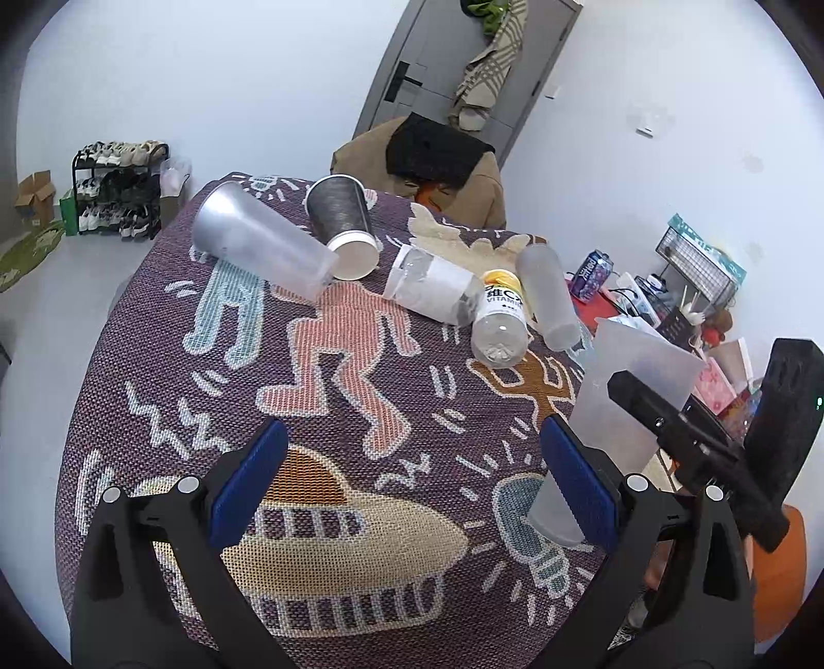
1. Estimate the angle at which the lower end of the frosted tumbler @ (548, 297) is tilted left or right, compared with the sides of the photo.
16° right
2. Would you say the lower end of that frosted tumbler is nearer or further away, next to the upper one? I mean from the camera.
nearer
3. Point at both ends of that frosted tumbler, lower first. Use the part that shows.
(563, 351) and (532, 243)
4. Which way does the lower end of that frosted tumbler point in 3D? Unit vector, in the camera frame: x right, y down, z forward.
x=-0.08, y=0.79, z=-0.61
